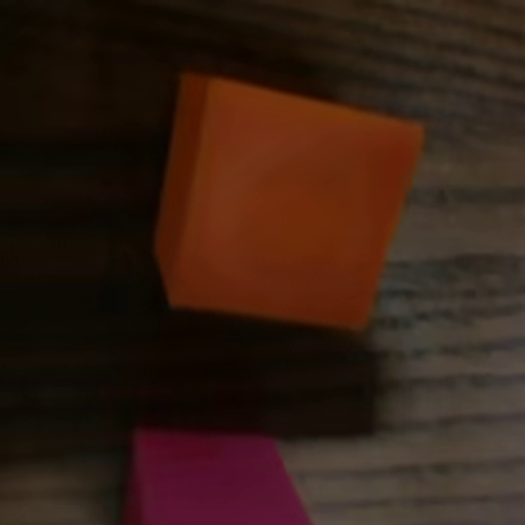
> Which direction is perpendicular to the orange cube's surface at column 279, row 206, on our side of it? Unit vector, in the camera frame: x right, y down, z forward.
[0.24, 0.29, -0.93]
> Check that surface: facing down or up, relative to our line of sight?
Down
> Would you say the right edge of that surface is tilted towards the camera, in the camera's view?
No
